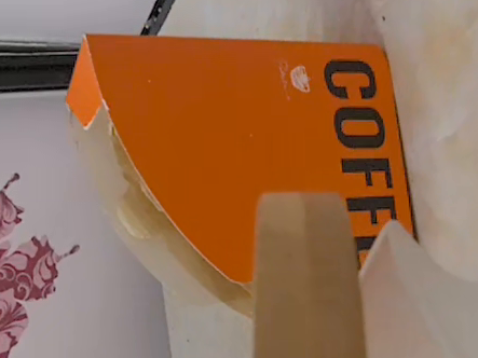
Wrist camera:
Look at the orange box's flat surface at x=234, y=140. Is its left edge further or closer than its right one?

Closer.

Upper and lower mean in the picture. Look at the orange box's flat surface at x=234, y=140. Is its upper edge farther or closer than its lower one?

Farther.

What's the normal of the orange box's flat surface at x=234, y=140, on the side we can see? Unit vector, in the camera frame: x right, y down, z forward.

[0.36, -0.33, -0.87]

